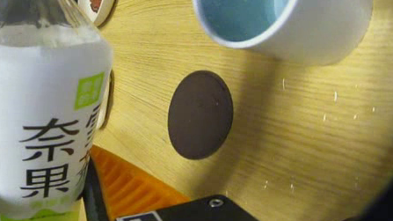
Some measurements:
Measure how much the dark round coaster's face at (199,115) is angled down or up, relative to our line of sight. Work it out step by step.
Normal (right, down, forward): [-0.75, -0.03, -0.66]
Result: 2° up.

